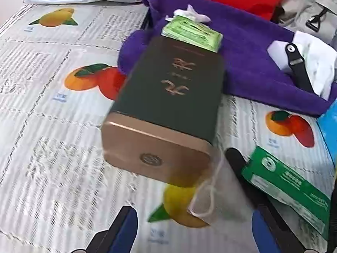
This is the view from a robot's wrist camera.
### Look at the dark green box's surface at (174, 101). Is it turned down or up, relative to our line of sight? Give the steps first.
Normal (right, down, forward): (0.19, -0.57, -0.80)
Result: Up.

